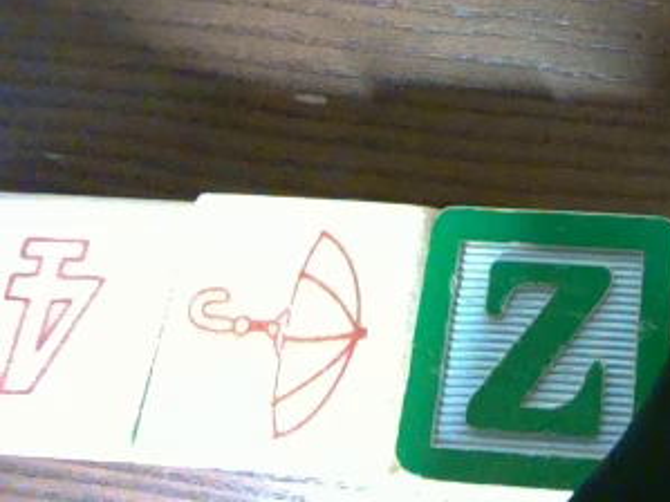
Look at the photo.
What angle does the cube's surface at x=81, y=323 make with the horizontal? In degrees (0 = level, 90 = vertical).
19°
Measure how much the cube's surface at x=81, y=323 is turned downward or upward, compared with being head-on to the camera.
5° up
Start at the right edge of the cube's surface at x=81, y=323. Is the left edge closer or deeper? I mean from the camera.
Deeper
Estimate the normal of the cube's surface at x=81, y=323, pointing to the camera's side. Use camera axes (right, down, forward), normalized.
(-0.52, -0.11, -0.85)
